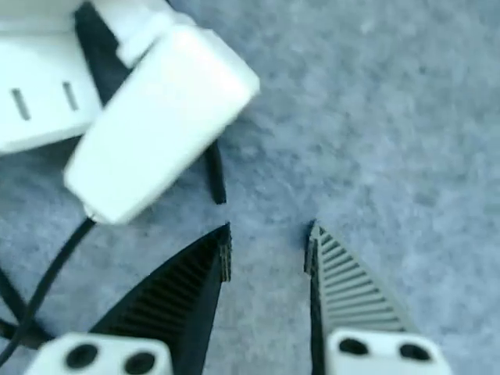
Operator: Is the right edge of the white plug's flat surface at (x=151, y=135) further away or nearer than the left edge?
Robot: Nearer
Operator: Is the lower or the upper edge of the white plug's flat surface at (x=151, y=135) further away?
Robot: The lower edge
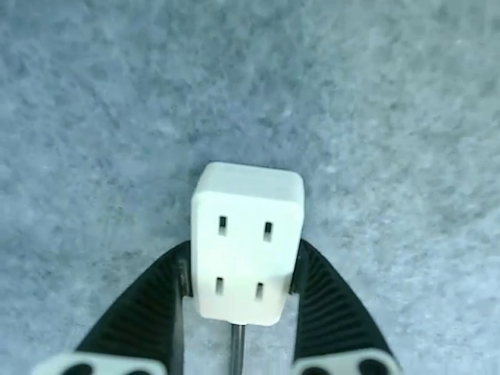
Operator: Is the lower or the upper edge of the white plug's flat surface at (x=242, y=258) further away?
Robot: The lower edge
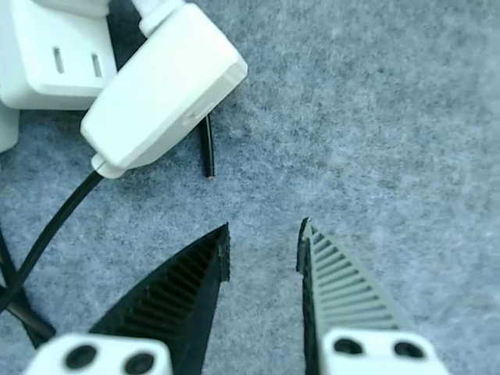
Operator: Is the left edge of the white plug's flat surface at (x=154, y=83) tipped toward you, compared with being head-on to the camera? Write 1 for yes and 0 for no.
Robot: 0
